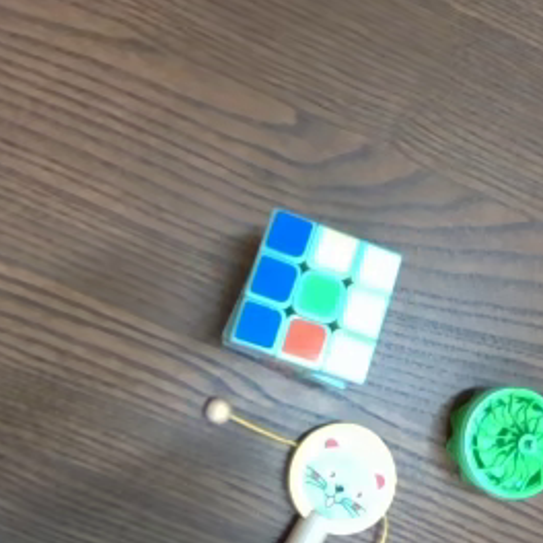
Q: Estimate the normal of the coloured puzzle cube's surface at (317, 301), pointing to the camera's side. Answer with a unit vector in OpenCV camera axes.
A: (0.11, -0.16, -0.98)
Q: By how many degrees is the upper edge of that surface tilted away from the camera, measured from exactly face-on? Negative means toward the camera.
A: 7
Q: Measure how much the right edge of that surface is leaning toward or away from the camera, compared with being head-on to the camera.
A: Away from the camera by 10 degrees
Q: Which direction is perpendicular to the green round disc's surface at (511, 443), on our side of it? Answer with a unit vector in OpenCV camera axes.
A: (0.07, -0.14, -0.99)
